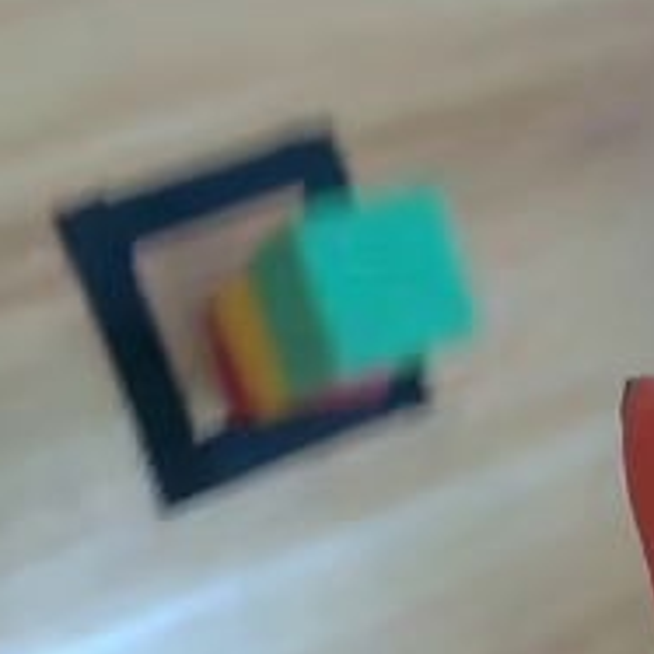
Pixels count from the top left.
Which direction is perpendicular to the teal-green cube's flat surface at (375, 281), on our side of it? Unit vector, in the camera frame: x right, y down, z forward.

[0.29, -0.08, -0.95]

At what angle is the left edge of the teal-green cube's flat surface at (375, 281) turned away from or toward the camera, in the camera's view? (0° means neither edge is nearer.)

Toward the camera by 19 degrees.

